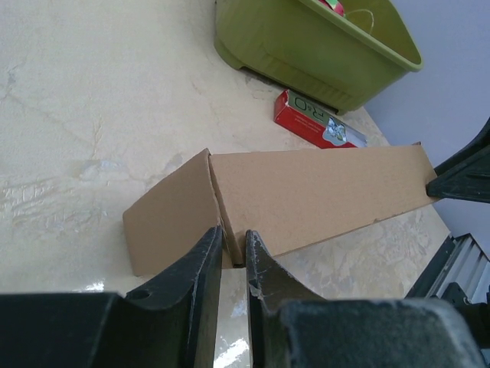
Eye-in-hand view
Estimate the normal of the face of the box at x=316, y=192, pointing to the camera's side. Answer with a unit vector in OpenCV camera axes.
x=0.52, y=-0.37, z=-0.77
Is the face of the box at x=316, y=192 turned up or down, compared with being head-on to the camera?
Up
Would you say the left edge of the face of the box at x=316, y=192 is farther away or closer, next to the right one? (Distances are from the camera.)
Closer
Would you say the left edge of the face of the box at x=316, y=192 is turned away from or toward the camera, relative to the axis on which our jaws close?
Toward
